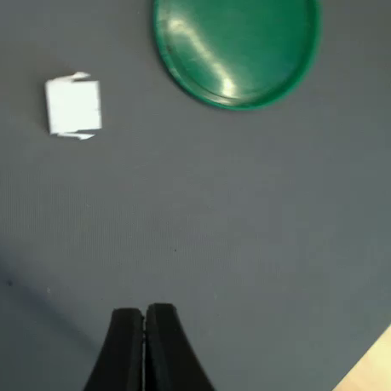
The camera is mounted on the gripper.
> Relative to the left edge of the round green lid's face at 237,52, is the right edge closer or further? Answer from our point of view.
Further.
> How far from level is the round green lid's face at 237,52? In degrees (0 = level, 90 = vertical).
3°.
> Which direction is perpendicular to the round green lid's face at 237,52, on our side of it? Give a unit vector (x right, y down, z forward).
(0.36, 0.07, -0.93)
